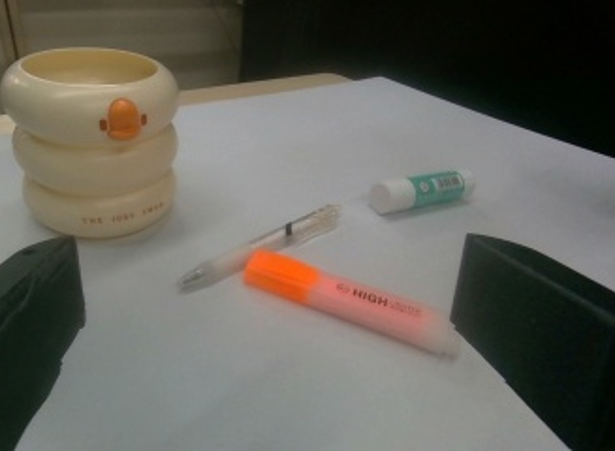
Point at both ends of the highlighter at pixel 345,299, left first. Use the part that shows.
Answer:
246,264 and 461,340
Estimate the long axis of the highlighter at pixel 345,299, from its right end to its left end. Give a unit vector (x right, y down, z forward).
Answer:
[-0.95, -0.30, 0.11]
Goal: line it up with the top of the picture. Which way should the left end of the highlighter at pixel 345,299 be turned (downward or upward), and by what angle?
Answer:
turn it 19 degrees down
